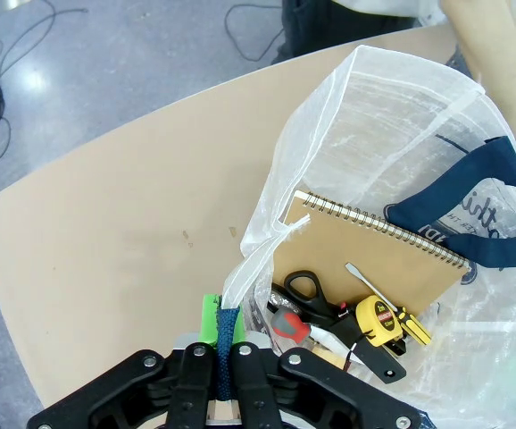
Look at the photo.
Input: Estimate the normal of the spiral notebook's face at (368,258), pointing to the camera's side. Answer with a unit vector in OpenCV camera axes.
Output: (-0.24, 0.51, -0.83)
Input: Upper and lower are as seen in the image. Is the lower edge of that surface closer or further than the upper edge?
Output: Further.
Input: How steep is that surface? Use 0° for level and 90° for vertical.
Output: 42°.
